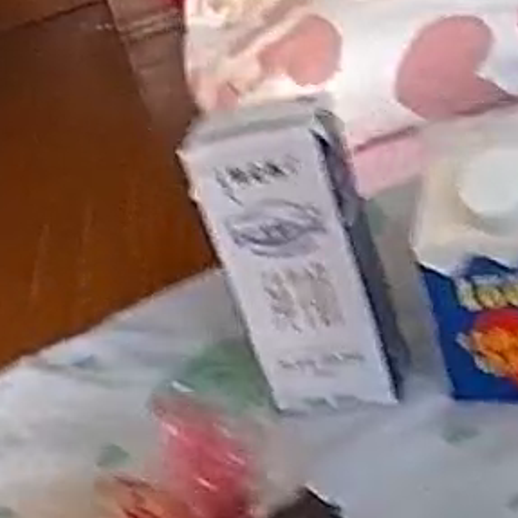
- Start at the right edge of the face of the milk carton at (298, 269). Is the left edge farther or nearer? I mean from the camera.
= Farther.
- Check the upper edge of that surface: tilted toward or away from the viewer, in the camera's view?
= Toward the viewer.
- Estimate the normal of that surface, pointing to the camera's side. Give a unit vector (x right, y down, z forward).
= x=-0.23, y=0.51, z=-0.83
